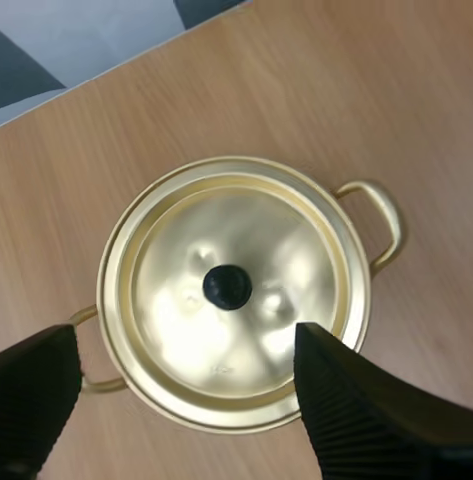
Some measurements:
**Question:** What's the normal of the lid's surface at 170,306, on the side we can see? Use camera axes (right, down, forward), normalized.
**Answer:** x=-0.22, y=-0.18, z=-0.96

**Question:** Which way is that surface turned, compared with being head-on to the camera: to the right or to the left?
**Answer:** Left

